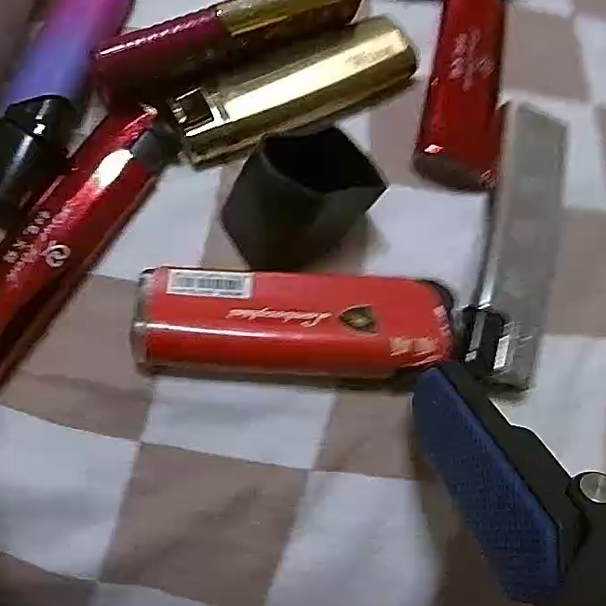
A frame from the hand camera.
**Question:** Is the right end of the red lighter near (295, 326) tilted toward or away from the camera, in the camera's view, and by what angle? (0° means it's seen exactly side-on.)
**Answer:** Away by 8°

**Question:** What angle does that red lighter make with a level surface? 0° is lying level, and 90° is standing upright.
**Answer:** 1°

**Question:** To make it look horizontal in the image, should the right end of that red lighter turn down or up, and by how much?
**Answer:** Turn it up by 3°

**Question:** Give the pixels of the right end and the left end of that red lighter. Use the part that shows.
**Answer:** (456, 332) and (133, 314)

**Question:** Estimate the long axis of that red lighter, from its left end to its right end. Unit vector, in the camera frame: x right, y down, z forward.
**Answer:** [0.99, 0.06, 0.14]

